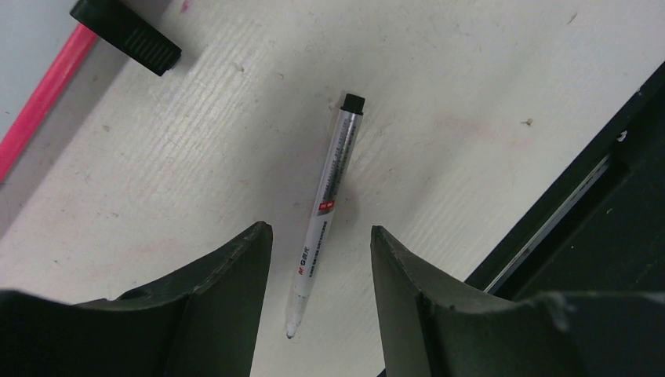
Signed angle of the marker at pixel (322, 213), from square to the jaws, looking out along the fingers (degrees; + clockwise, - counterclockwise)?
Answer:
18
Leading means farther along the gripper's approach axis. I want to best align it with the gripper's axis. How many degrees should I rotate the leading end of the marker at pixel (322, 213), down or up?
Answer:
Turn it down by 56 deg
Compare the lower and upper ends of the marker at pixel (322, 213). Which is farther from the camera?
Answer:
The lower end
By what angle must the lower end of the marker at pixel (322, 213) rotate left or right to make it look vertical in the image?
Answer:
Turn it right by 16 deg
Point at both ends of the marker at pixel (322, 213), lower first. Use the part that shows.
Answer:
(287, 338) and (355, 94)
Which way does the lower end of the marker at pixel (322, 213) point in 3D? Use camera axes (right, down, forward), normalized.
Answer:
(-0.26, 0.93, 0.27)
